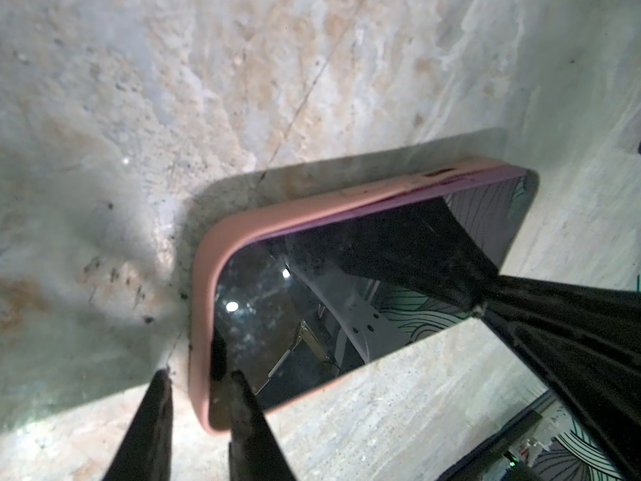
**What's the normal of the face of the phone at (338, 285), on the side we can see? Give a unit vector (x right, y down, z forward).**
x=0.66, y=0.44, z=-0.61

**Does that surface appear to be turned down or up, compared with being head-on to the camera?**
down

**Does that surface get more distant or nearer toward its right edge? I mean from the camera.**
more distant

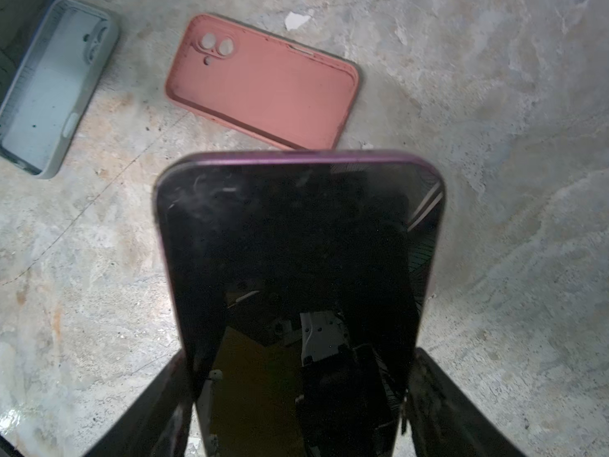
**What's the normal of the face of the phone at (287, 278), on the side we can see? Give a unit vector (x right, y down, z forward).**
x=0.08, y=0.47, z=-0.88

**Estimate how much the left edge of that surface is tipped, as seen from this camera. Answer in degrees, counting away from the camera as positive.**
-2

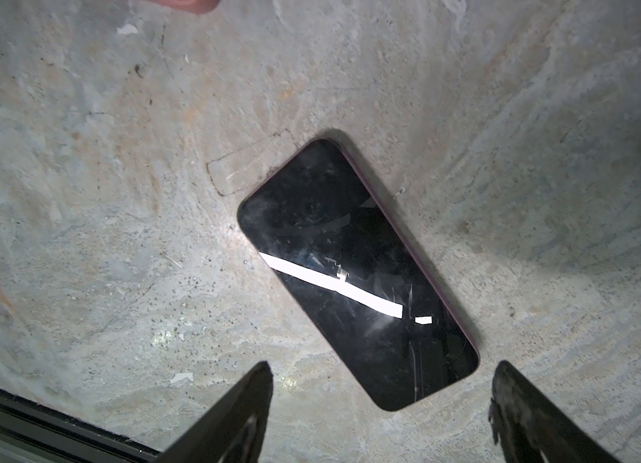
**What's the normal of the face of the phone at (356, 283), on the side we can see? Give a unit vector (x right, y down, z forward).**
x=-0.33, y=0.28, z=-0.90

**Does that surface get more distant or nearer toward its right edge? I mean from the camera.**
nearer

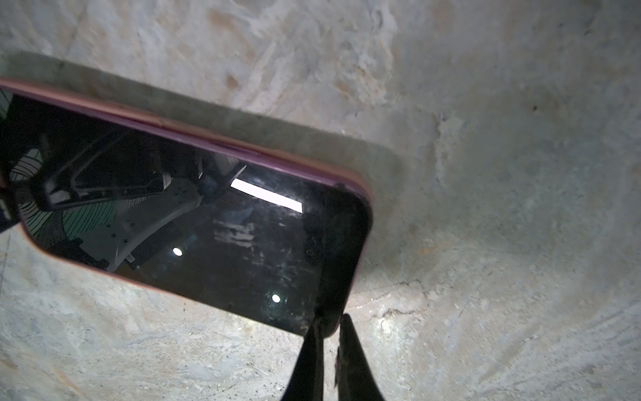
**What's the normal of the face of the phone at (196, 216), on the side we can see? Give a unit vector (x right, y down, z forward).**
x=-0.13, y=0.45, z=-0.88

